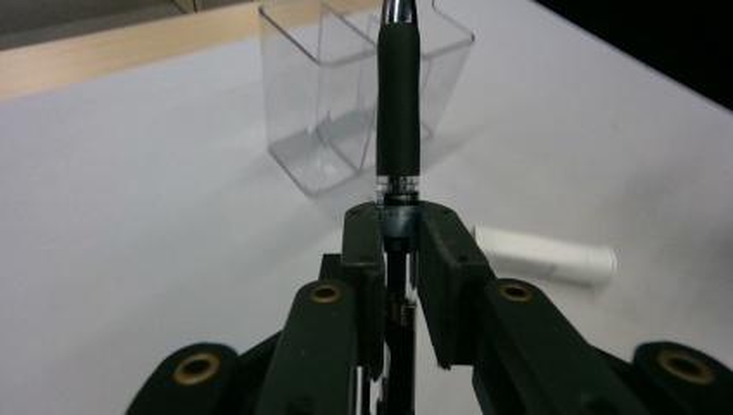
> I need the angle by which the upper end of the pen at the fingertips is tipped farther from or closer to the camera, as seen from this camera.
closer to the camera by 11°
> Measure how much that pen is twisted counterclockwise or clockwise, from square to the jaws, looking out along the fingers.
counterclockwise by 2°
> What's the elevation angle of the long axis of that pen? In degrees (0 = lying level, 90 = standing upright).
45°
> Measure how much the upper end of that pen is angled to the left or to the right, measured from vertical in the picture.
to the left by 1°
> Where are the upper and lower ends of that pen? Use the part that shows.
(396, 0) and (402, 414)
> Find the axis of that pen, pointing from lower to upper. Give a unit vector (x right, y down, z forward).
x=-0.03, y=-0.99, z=-0.15
